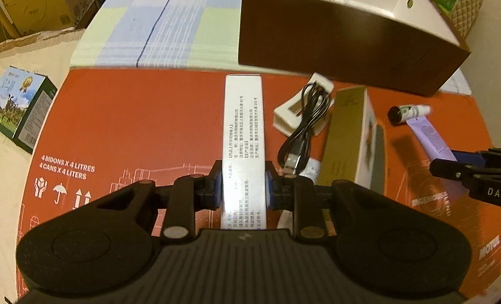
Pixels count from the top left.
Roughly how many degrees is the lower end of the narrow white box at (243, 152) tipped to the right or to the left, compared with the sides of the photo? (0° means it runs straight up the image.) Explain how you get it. Ends: lower (242, 229); upper (244, 74)
Result: 0 degrees
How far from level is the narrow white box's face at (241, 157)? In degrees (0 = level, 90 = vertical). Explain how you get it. Normal (right, down, forward): [0.03, -0.34, -0.94]
Up: [0.10, -0.35, -0.93]
Result: 4 degrees
